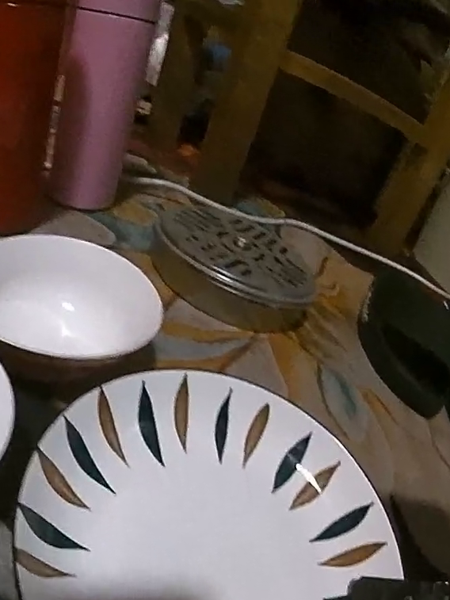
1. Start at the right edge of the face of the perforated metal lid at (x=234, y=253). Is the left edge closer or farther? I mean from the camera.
Closer
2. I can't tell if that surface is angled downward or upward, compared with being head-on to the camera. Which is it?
Up
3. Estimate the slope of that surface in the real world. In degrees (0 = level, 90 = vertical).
2 degrees
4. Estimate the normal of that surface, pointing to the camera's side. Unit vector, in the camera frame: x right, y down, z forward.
[0.38, -0.79, -0.48]
